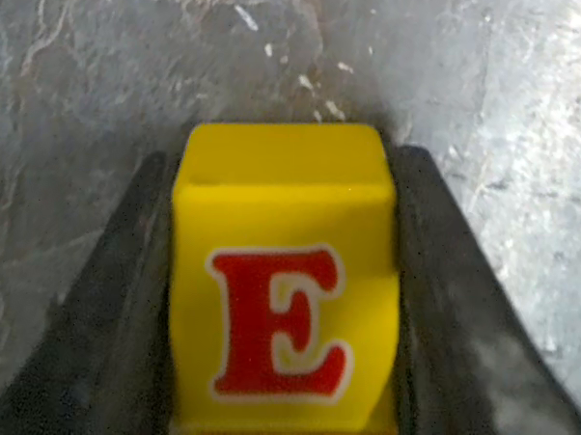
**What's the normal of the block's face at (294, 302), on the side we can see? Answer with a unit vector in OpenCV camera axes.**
[0.03, 0.39, -0.92]

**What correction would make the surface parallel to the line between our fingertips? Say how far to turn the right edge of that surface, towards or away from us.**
turn it 2 degrees towards us

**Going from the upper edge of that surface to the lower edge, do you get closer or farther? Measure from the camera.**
farther

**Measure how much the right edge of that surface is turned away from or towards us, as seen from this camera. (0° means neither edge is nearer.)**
2 degrees away

